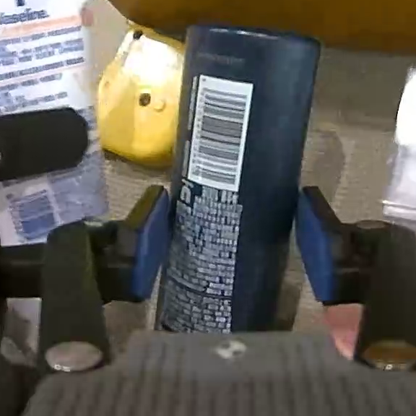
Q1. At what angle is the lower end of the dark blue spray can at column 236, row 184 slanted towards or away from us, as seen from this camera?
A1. 18° away

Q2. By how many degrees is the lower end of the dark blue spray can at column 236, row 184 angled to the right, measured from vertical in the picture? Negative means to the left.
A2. -6

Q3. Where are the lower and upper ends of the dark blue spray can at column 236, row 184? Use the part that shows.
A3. column 218, row 337 and column 253, row 29

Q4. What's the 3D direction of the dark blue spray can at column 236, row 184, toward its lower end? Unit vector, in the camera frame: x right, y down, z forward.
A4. [-0.10, 0.94, 0.34]

